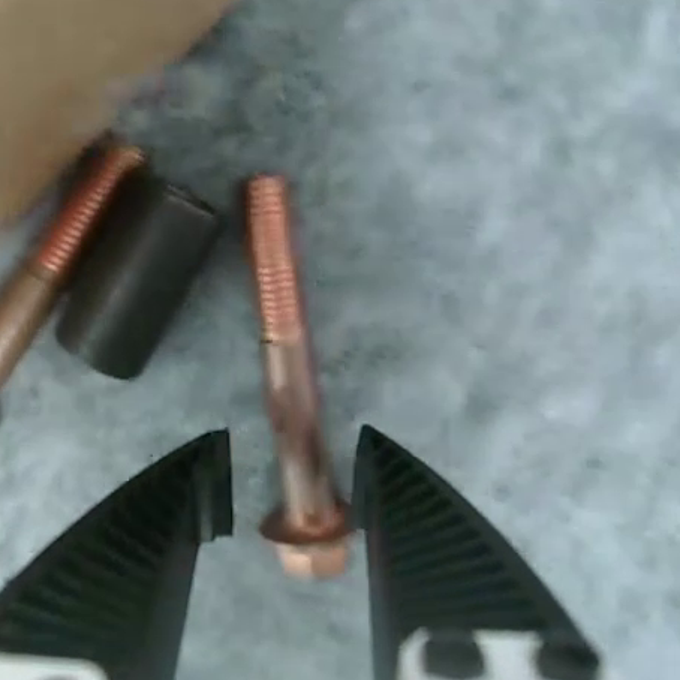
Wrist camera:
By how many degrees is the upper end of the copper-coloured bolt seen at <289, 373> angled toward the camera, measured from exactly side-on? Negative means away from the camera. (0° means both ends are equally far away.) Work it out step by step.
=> Ends: upper <262, 175>; lower <318, 577>
Axis, lower to upper (right, down, forward): [-0.12, -0.98, -0.15]
Result: 12
